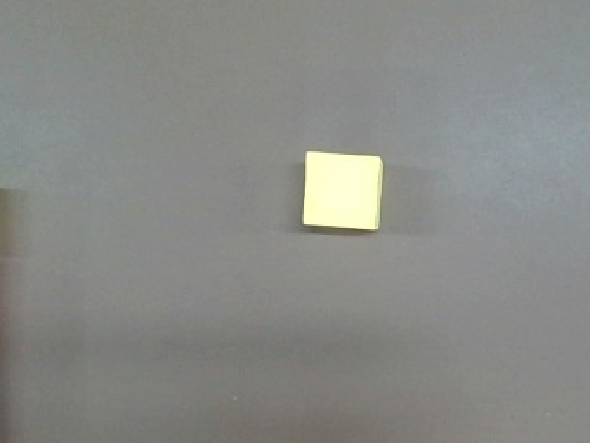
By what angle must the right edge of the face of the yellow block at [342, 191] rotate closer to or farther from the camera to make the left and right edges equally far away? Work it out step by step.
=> Normal (right, down, forward): [-0.17, 0.00, -0.99]
Result: turn it farther from the camera by 6°
